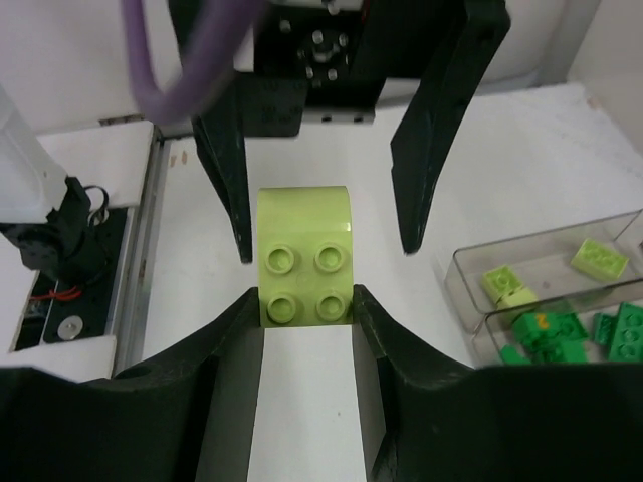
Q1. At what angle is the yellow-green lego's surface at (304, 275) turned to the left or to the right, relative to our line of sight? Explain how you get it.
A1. Normal (right, down, forward): x=0.04, y=0.06, z=-1.00
Result: 0 degrees

